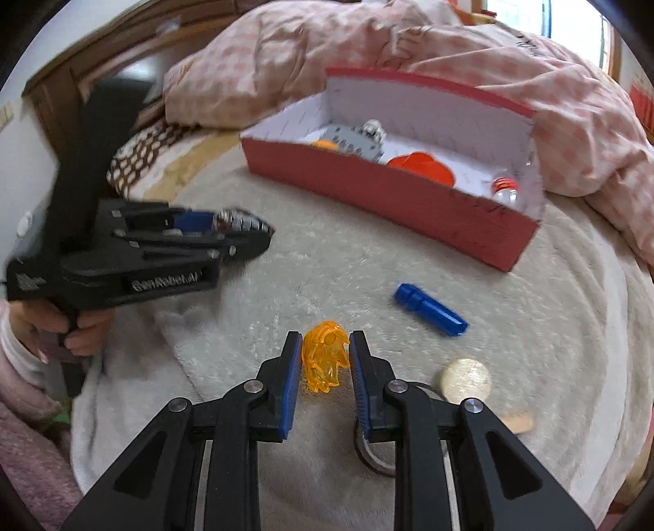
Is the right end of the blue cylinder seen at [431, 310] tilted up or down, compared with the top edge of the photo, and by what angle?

32° down

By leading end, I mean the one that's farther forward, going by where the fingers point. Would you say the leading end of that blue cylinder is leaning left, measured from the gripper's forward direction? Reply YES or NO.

YES

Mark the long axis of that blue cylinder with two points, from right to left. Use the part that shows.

[464, 332] and [396, 289]

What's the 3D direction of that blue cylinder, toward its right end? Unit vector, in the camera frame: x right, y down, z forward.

[0.76, 0.48, -0.45]

